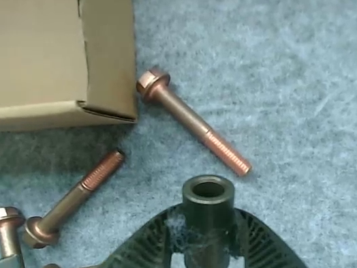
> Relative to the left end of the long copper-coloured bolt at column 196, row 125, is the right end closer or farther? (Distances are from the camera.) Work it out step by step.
Ends: right column 247, row 172; left column 142, row 75
Axis, left to right (right, down, forward): (0.72, 0.67, -0.19)
Result: closer
